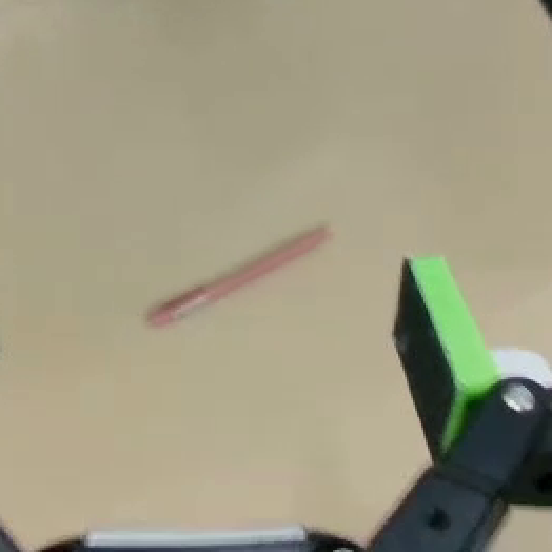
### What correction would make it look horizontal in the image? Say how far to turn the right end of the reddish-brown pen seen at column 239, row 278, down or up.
turn it 27° down

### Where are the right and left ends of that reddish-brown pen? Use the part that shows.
column 329, row 231 and column 148, row 323

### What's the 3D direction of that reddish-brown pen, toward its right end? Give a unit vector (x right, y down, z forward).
[0.89, -0.46, 0.02]

